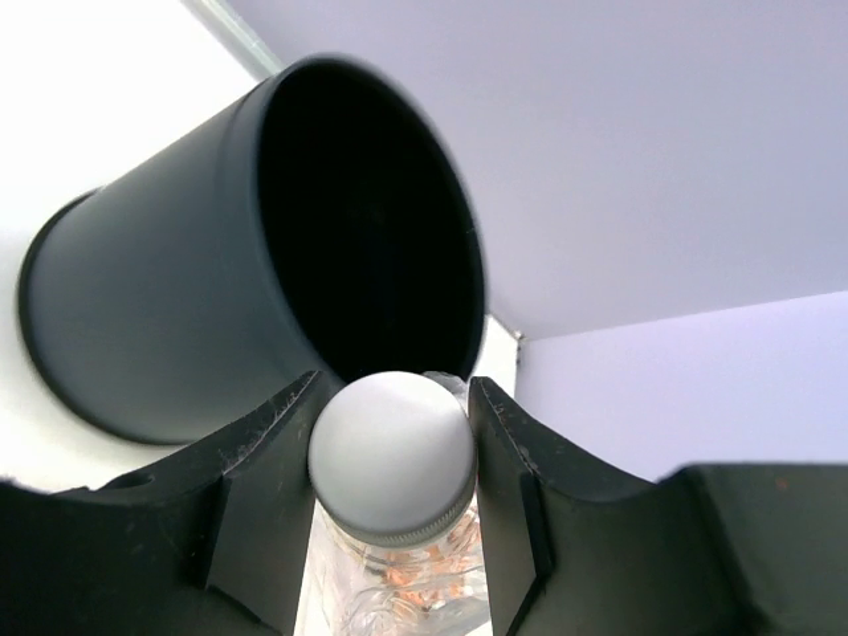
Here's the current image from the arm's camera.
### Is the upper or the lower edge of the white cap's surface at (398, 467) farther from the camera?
The upper edge.

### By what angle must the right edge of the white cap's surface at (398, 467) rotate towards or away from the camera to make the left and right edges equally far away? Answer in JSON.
{"turn": "away", "degrees": 3}

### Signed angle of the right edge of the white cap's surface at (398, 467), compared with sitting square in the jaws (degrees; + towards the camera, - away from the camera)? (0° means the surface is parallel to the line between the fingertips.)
0

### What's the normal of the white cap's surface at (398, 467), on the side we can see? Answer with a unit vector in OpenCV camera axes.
(0.00, -0.51, -0.86)

